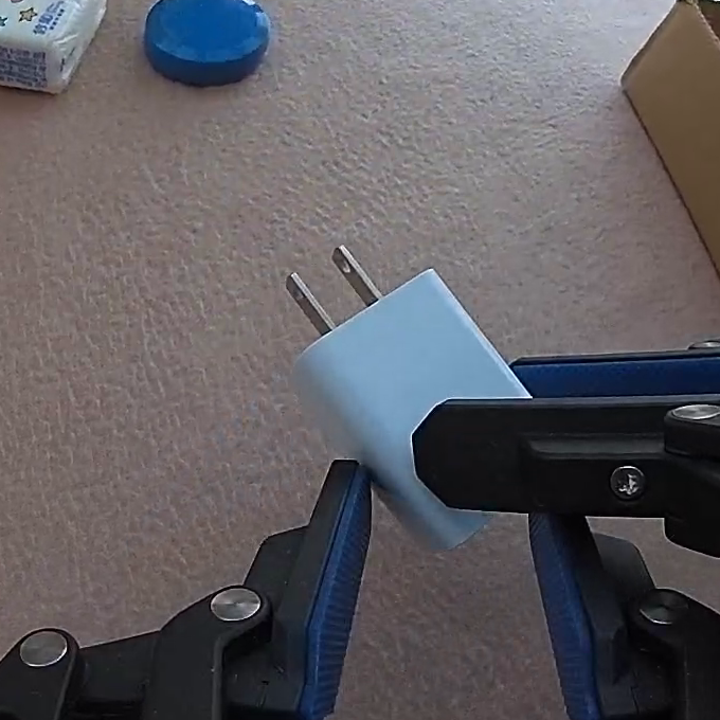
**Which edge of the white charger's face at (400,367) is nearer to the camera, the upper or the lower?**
the lower edge

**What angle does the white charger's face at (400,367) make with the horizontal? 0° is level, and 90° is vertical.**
10°

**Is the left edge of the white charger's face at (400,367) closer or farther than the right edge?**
closer

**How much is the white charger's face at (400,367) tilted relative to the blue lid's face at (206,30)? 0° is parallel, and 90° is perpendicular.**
9°

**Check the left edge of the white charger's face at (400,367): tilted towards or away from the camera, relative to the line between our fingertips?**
towards the camera

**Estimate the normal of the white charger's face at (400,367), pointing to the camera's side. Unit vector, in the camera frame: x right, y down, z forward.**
[0.14, -0.29, -0.95]

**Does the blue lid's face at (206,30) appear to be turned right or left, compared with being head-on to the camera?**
right

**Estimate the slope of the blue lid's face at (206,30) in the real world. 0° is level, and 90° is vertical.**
2°

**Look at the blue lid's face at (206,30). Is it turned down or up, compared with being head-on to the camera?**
up

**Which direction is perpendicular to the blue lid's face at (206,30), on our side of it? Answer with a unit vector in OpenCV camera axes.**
[0.26, -0.38, -0.89]

